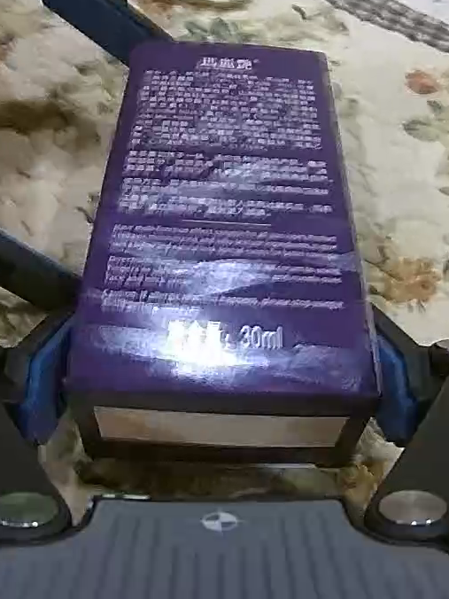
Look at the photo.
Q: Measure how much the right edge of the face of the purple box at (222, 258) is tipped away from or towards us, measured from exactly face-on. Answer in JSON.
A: {"direction": "away", "degrees": 2}
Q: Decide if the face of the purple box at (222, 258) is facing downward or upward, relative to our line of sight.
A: Up.
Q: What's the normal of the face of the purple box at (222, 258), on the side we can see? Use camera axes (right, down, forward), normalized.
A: (0.03, -0.59, -0.81)
